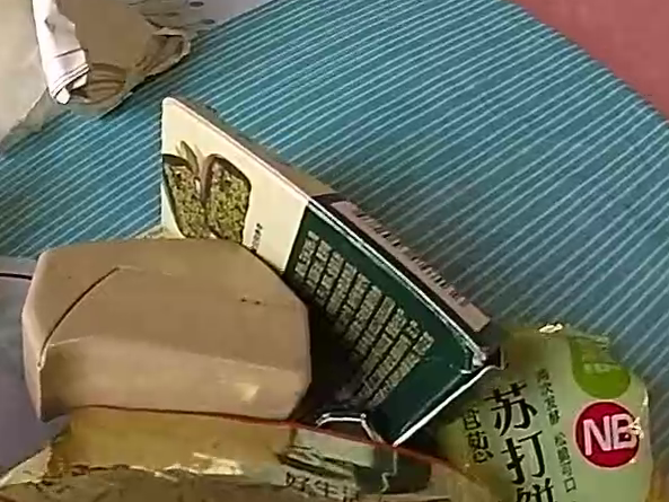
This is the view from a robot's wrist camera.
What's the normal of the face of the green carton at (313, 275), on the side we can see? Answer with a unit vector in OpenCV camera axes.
[-0.56, 0.29, -0.77]
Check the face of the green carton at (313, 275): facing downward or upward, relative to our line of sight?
down
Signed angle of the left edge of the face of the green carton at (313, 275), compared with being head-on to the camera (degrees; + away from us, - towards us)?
38
